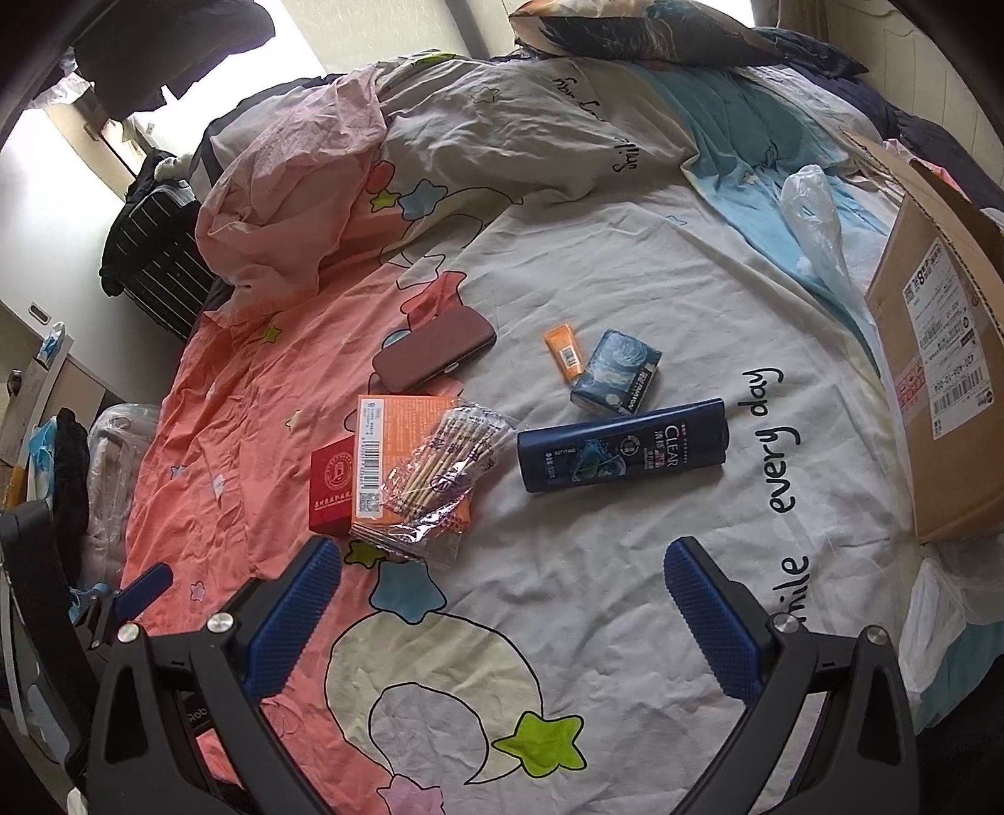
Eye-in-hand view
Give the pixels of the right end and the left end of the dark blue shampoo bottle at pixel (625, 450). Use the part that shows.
(728, 430) and (520, 468)

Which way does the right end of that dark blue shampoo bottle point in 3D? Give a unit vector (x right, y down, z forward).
(0.95, -0.19, -0.24)

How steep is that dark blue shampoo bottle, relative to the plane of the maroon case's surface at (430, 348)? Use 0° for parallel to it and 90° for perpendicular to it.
10°.

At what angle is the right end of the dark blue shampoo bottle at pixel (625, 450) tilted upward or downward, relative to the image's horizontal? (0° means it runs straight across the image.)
Up by 10°.

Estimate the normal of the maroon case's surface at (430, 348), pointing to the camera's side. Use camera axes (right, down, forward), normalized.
(-0.13, -0.58, -0.81)

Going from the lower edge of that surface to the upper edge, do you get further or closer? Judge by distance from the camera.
Further.

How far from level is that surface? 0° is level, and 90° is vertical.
11°.

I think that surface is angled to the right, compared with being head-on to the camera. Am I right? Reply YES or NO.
NO

